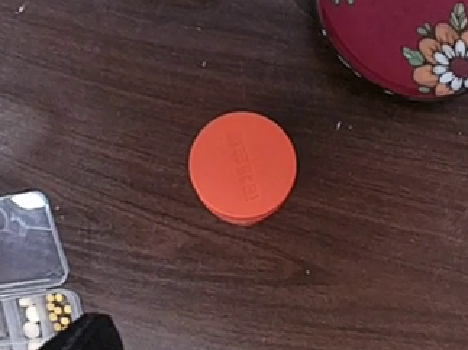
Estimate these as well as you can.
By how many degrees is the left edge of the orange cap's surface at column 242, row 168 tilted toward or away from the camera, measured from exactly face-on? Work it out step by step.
Normal (right, down, forward): x=0.00, y=-0.13, z=-0.99
Result: Toward by 1 degree.
